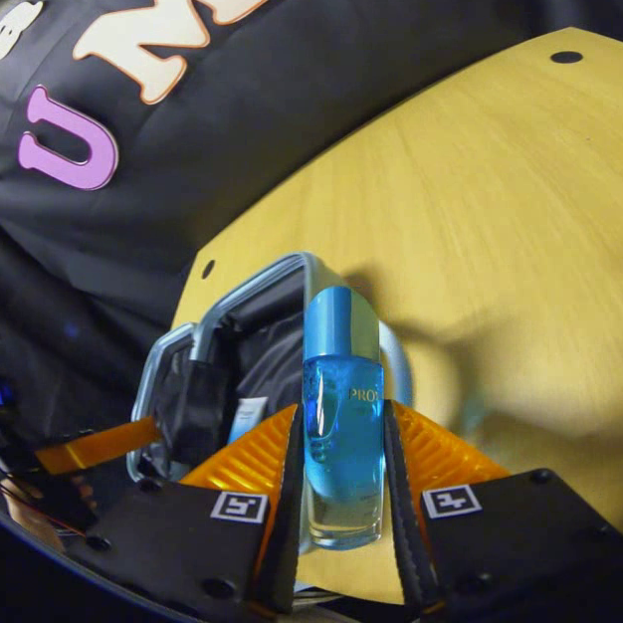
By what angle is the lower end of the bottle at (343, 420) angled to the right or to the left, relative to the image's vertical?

1° to the right

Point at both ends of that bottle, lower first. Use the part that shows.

(345, 549) and (341, 286)

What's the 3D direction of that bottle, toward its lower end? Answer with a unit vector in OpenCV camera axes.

x=-0.02, y=0.93, z=-0.37

